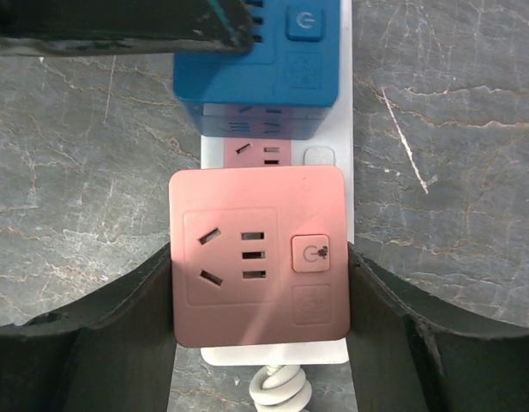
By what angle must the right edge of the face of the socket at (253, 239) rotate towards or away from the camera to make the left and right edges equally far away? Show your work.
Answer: Normal (right, down, forward): [0.04, -0.05, -1.00]
Result: turn it 1° towards the camera
